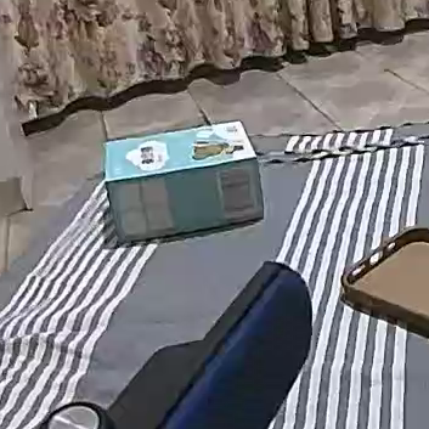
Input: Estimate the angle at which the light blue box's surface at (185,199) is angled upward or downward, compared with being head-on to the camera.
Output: 22° downward
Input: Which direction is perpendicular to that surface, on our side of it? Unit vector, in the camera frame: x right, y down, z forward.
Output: x=0.11, y=0.39, z=-0.91
